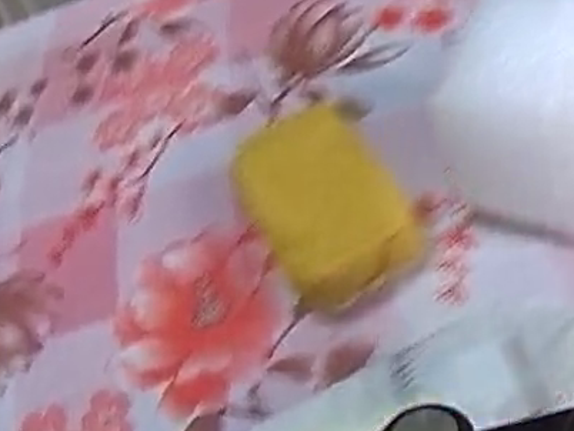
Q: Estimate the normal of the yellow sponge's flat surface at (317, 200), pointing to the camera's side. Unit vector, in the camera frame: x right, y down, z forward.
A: (-0.29, -0.59, -0.76)
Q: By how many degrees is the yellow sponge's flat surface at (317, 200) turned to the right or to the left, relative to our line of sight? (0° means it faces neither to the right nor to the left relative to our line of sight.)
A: left by 19°
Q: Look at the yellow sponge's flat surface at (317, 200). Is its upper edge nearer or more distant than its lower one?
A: more distant
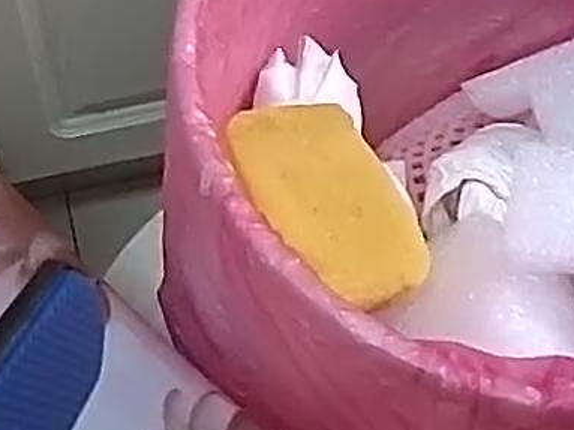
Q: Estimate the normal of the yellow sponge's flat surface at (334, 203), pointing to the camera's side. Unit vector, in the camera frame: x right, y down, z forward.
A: (0.35, -0.53, -0.77)
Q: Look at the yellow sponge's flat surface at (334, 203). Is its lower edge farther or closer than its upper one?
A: closer
